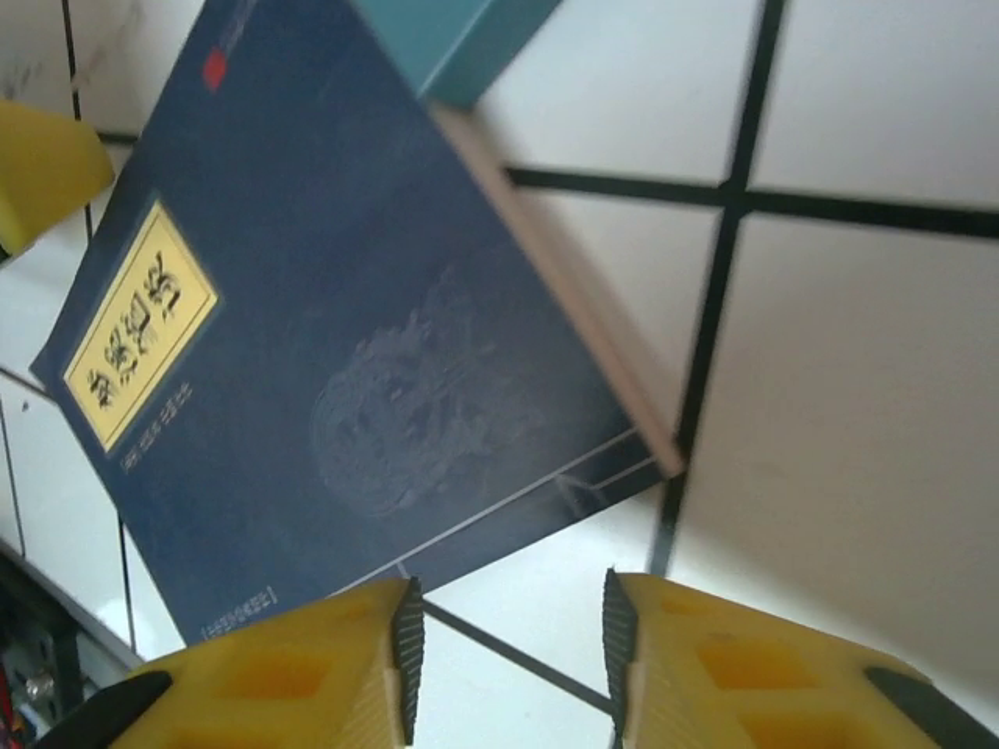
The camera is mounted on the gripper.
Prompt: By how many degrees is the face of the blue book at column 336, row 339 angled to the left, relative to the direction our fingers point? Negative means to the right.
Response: 32

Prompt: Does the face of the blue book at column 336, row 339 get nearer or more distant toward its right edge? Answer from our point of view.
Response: nearer

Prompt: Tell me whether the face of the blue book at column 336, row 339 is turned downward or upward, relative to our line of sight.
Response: down

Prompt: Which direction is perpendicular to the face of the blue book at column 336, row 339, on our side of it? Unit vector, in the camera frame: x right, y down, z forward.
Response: [-0.53, 0.21, -0.82]

